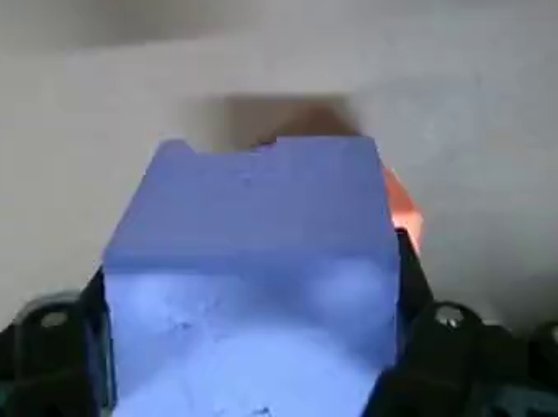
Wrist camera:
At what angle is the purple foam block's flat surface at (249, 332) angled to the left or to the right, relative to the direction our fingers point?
Right by 3°.
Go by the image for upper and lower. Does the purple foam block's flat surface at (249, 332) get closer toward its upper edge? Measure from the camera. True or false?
True.
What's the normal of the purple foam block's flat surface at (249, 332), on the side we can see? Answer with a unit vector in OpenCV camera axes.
x=0.01, y=0.38, z=-0.93
